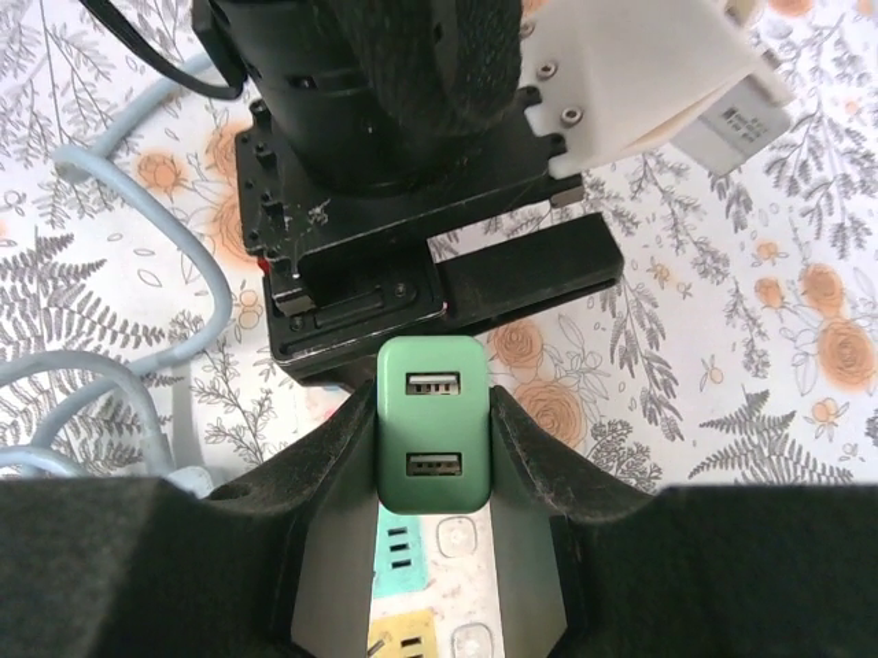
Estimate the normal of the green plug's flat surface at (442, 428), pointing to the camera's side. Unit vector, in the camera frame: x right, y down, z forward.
x=0.03, y=-0.09, z=-1.00

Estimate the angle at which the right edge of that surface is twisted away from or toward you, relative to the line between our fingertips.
2 degrees away from me

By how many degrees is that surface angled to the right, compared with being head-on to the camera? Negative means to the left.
2

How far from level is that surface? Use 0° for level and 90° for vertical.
12 degrees

